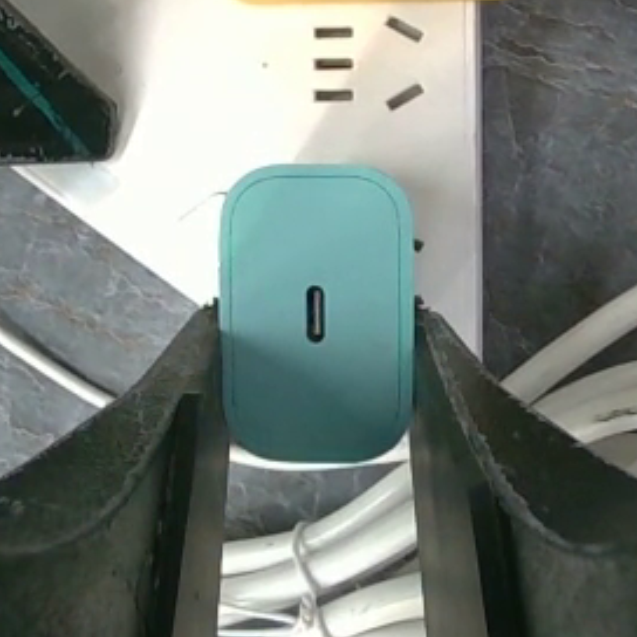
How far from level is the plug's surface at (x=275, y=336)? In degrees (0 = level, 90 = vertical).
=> 16°
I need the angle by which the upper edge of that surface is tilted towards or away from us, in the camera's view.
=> towards us by 10°
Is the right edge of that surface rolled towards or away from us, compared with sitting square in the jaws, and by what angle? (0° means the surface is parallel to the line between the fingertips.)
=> towards us by 2°
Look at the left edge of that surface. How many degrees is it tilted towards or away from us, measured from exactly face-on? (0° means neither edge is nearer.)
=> away from us by 6°
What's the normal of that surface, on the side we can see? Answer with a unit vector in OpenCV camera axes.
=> (-0.06, 0.16, -0.99)
